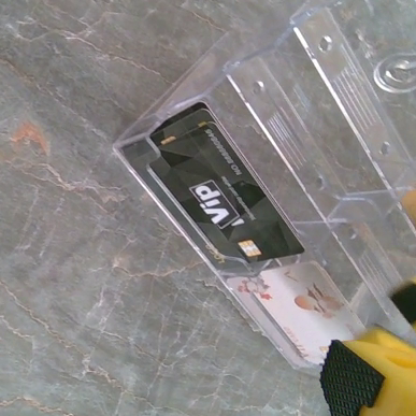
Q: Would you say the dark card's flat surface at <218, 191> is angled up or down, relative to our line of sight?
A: down
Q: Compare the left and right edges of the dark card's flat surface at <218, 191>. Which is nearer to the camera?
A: right
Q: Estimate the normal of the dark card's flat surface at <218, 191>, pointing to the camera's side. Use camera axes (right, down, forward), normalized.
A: x=-0.25, y=0.66, z=-0.71
